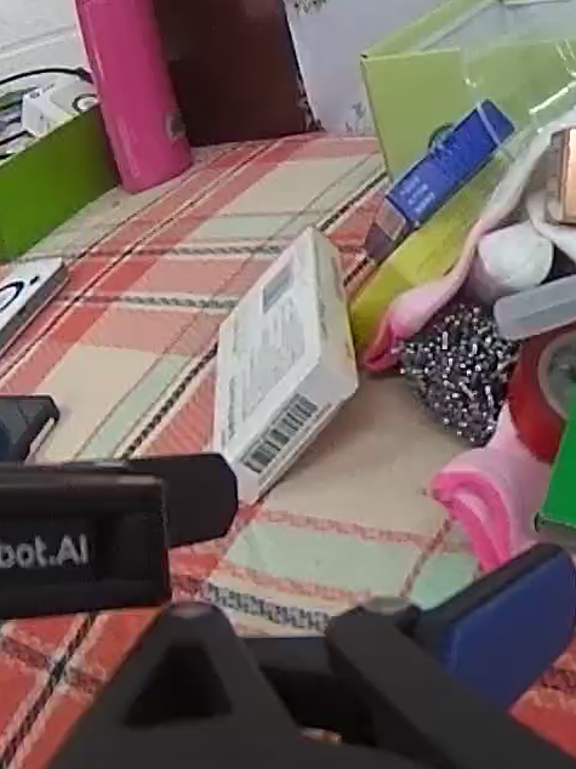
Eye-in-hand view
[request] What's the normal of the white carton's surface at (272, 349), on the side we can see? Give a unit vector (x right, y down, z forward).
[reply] [-0.77, -0.52, -0.37]
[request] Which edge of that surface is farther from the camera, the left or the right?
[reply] left
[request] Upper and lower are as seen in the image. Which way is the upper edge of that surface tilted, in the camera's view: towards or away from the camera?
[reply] away
